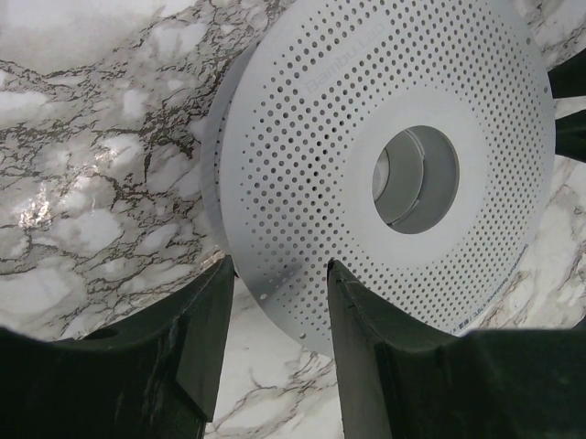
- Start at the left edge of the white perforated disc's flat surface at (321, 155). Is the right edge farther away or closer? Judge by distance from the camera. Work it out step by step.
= Normal (right, down, forward): x=0.36, y=0.20, z=-0.91
Result: Farther away
